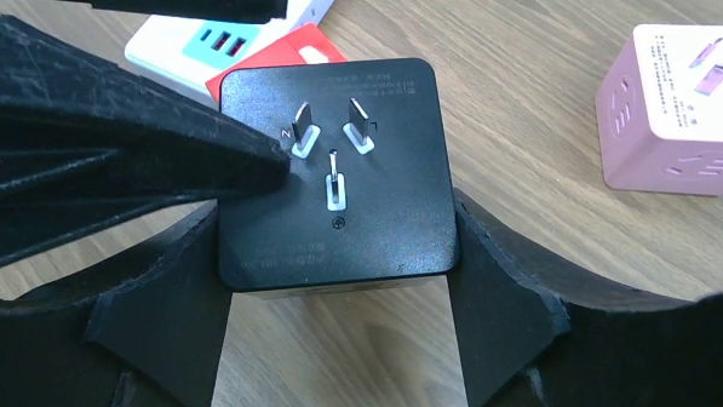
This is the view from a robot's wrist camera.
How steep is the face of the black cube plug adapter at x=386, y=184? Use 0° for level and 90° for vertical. 8 degrees
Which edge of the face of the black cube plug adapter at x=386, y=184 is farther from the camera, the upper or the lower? the upper edge
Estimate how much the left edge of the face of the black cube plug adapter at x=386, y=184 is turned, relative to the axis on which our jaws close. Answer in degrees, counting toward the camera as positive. 1
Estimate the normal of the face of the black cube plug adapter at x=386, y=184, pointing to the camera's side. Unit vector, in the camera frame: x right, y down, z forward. x=0.00, y=-0.21, z=-0.98
